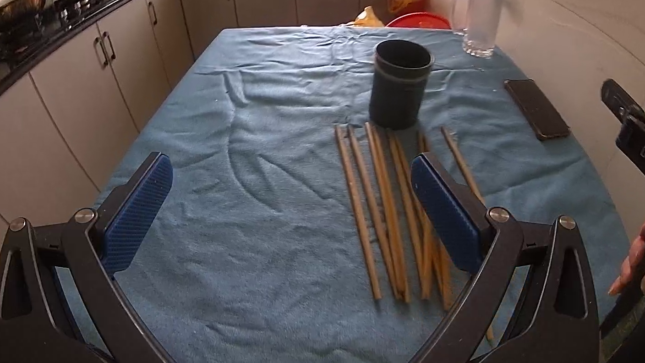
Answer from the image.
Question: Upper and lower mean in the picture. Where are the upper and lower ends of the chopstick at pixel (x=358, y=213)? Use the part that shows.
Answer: (x=336, y=125) and (x=377, y=299)

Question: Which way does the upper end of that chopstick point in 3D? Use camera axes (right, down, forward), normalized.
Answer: [-0.13, -0.79, 0.61]

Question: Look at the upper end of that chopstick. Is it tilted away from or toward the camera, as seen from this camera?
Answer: Away.

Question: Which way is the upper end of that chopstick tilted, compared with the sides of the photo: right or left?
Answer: Left.

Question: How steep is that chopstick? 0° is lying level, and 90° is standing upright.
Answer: 0°.

